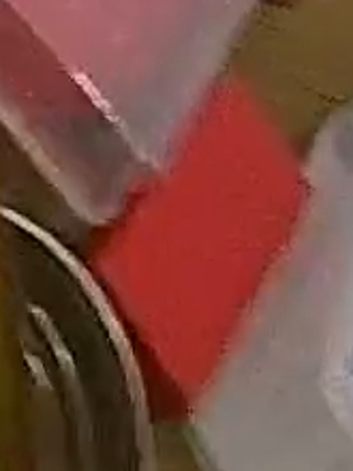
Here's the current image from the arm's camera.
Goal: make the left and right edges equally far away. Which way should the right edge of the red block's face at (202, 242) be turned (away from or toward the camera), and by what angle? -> Turn it 48 degrees toward the camera.
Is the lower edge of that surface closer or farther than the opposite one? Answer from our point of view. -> Closer.
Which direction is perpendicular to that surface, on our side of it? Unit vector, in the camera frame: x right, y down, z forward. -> x=0.71, y=-0.24, z=-0.66
